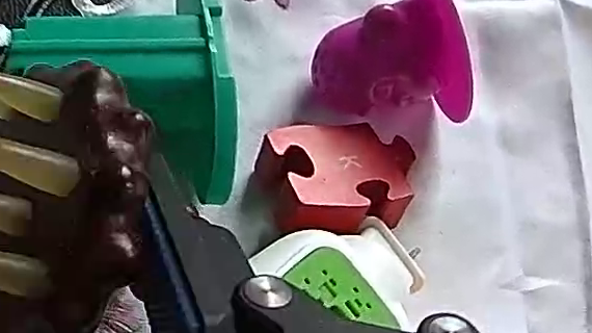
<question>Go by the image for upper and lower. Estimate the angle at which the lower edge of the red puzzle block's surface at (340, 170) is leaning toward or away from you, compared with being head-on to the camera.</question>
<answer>44° toward me</answer>
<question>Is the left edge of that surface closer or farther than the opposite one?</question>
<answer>closer</answer>
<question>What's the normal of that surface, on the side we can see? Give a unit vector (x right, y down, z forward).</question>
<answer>x=0.29, y=-0.65, z=-0.70</answer>
